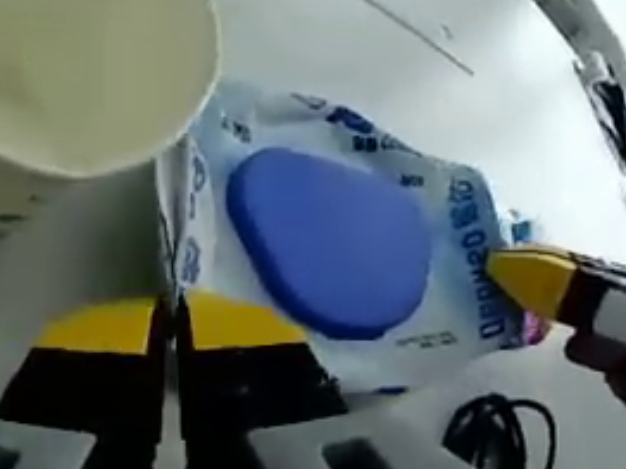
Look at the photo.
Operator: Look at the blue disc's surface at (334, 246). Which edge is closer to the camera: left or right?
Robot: Left.
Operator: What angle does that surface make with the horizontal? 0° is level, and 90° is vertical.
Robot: 6°.
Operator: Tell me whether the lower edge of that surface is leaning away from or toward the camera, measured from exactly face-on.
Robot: Toward.
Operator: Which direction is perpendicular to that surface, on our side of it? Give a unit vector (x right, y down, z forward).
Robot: x=0.64, y=-0.26, z=-0.72
